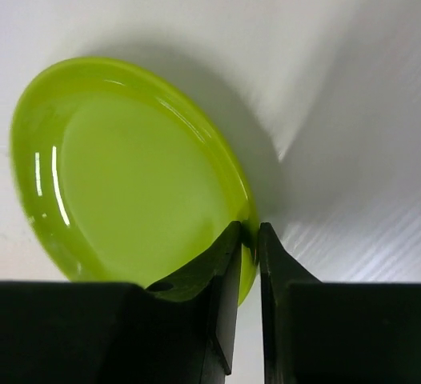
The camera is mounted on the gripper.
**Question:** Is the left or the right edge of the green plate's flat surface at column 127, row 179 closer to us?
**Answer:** right

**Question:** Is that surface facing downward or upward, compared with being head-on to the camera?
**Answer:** down

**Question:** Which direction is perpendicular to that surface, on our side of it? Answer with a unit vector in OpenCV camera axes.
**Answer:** x=-0.46, y=0.36, z=-0.81

